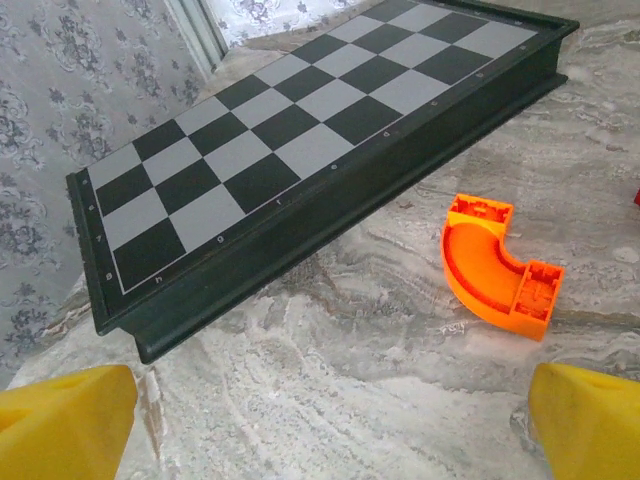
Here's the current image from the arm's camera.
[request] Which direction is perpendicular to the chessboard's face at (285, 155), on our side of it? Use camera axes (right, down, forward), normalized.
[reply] x=-0.26, y=-0.62, z=-0.74
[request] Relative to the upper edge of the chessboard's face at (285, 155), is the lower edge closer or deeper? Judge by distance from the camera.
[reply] closer
